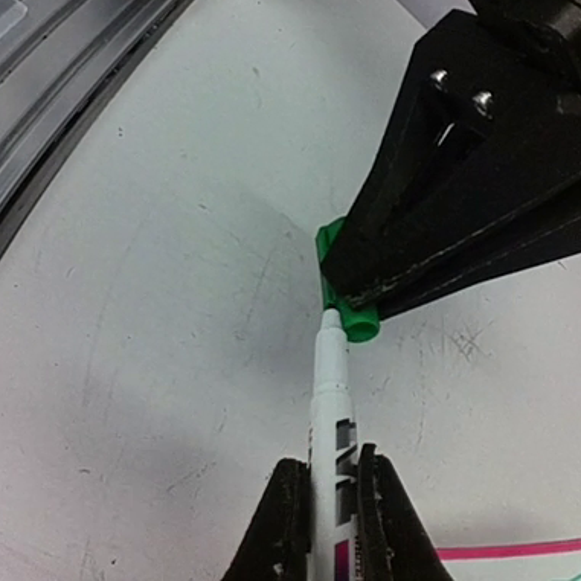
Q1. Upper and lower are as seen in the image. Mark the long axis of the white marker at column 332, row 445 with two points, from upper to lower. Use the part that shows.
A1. column 331, row 310 and column 333, row 580

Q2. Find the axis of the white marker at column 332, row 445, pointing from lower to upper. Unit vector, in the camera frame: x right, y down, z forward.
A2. x=0.06, y=-0.60, z=0.80

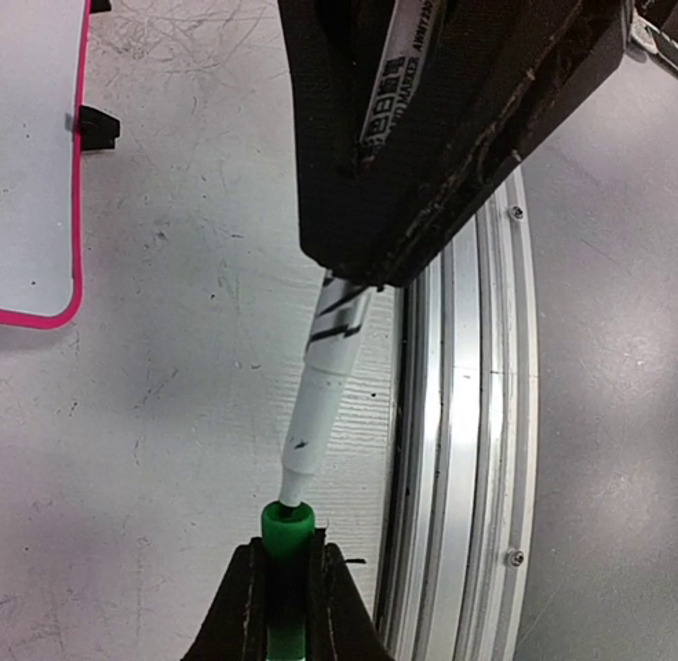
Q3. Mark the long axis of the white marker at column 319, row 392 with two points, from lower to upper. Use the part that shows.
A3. column 288, row 506 and column 349, row 278

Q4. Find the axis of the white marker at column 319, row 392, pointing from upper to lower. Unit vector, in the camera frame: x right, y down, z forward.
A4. x=-0.25, y=0.96, z=0.11

